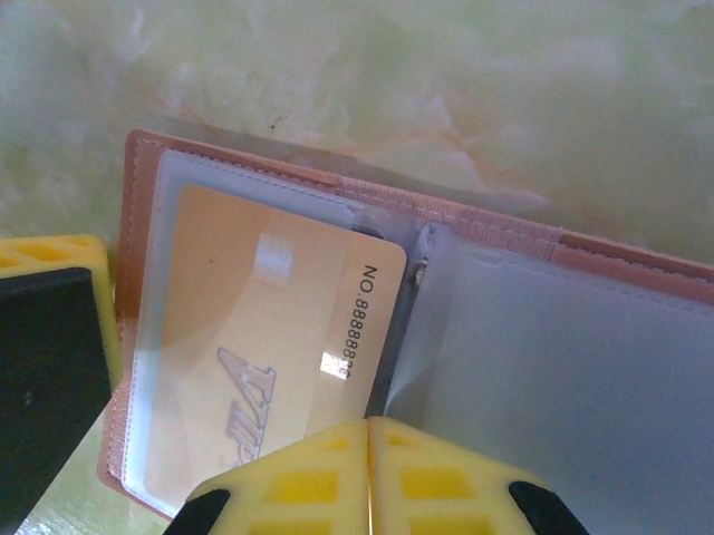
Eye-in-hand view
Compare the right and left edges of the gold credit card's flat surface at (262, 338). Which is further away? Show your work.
Normal (right, down, forward): (-0.37, 0.15, -0.92)
Result: left
